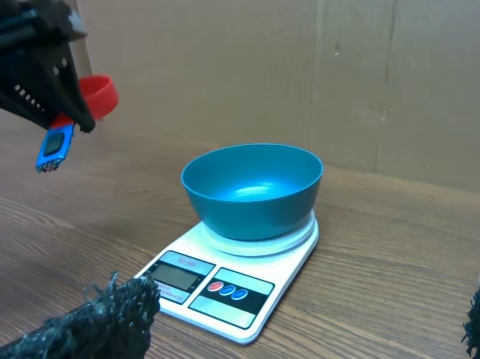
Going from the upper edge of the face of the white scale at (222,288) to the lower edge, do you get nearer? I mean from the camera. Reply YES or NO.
YES
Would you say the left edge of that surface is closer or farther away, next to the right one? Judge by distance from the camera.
Farther away
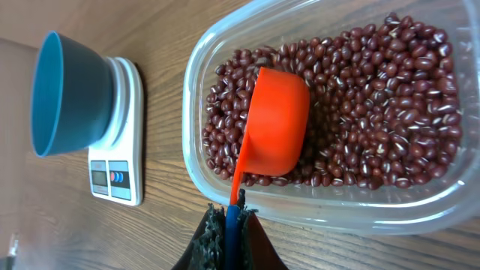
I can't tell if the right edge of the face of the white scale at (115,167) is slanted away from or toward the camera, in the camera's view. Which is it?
Toward
